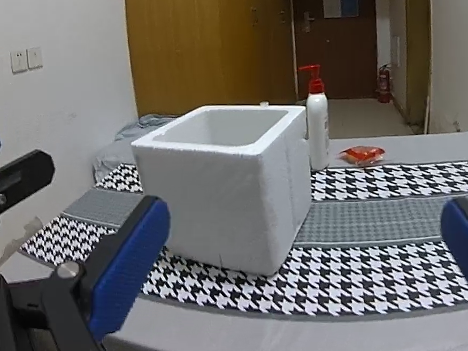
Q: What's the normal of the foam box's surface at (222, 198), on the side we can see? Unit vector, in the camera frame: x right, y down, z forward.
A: x=-0.43, y=0.44, z=-0.79
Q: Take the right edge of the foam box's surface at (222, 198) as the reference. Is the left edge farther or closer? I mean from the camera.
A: farther
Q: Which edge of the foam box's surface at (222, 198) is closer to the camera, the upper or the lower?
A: upper
